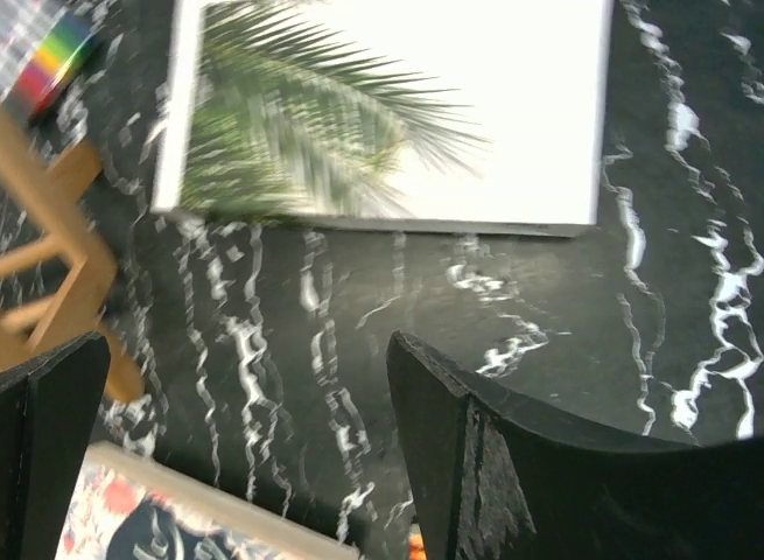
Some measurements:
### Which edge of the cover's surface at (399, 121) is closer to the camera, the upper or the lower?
The lower edge

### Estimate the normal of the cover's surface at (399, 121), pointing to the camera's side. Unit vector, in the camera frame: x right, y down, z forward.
(-0.12, -0.10, -0.99)

